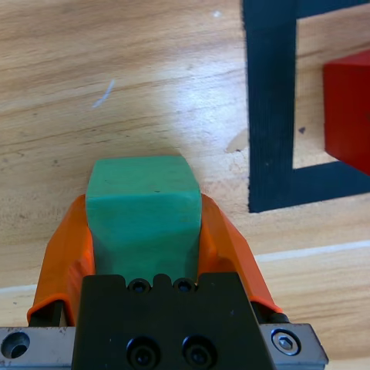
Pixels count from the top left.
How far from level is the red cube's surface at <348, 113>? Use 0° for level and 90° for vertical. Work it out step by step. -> Normal (right, down, forward): x=-0.97, y=0.23, z=-0.03
Up: x=0.15, y=0.41, z=-0.90
Result: 89°
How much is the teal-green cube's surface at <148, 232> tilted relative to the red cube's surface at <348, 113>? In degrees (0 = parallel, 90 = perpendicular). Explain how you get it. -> Normal (right, down, forward): x=0.16, y=0.41, z=-0.90
Other normal: x=-0.97, y=0.23, z=-0.03
Result: 88°
